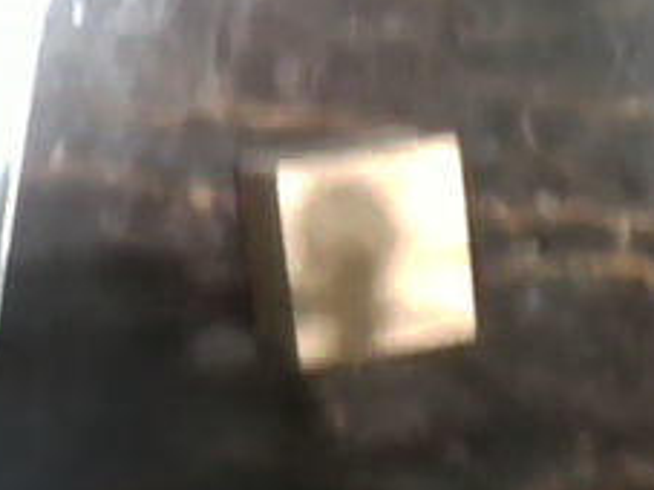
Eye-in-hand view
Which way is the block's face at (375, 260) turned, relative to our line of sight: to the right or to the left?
to the right
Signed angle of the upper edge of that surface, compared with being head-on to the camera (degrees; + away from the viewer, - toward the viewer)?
-6
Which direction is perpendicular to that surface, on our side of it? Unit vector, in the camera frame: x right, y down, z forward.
(0.27, 0.08, -0.96)
